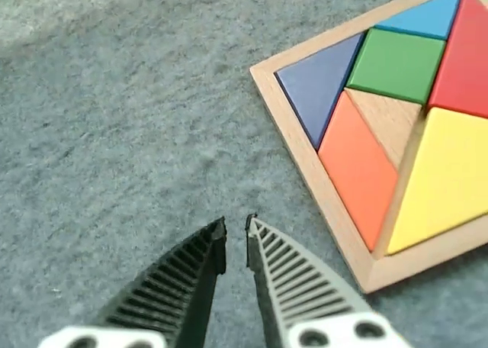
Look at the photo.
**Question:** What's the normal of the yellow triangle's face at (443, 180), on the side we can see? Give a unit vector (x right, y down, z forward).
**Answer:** (-0.19, -0.32, -0.93)

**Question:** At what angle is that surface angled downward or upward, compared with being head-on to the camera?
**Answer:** 18° upward

